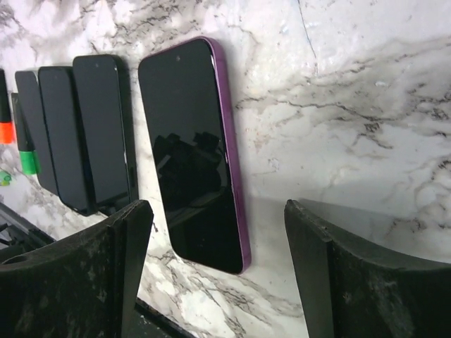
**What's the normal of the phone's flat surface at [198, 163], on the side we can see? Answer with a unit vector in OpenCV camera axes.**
x=-0.61, y=0.24, z=-0.76

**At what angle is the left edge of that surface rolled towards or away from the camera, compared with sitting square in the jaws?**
37 degrees away from the camera.

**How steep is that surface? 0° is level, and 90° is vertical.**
2 degrees.

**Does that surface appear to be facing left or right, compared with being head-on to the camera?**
Left.

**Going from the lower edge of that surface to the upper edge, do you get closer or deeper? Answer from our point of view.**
Closer.

